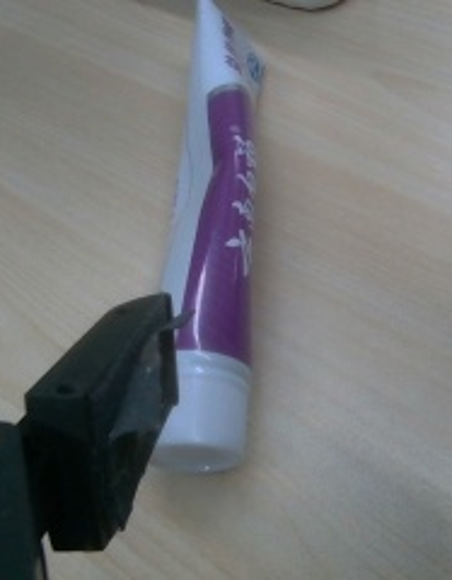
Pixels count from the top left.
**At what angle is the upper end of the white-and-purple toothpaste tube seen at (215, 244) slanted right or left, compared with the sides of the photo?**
Right by 2°.

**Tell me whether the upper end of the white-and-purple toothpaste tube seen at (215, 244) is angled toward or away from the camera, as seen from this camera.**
Away from the camera.

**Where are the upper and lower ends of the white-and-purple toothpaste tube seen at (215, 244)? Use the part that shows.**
(223, 2) and (208, 472)

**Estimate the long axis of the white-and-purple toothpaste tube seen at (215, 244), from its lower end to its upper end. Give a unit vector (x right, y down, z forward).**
[0.01, -0.85, 0.52]

